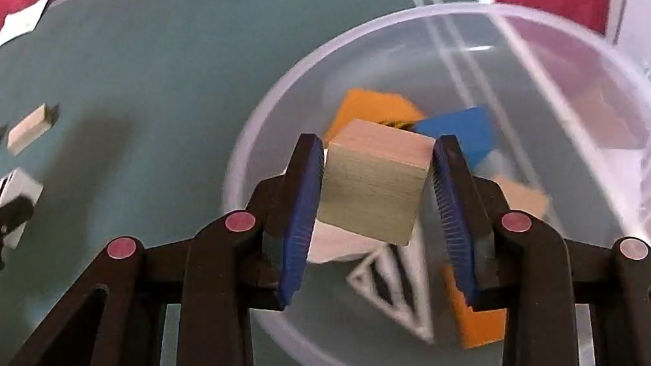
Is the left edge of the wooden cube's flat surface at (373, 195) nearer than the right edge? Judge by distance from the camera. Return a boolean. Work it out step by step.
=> Normal (right, down, forward): x=-0.34, y=0.50, z=-0.80
Result: False
